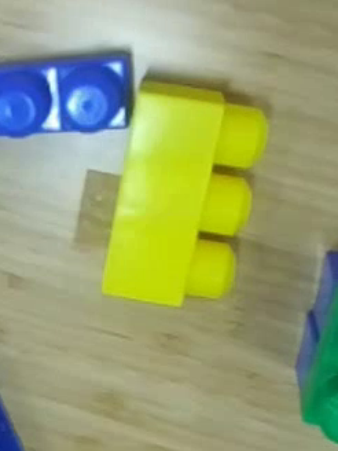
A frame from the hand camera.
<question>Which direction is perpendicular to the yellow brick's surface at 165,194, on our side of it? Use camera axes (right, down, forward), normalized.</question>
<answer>[-0.05, 0.32, -0.95]</answer>
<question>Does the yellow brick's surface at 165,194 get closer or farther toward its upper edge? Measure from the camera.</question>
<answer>Closer</answer>
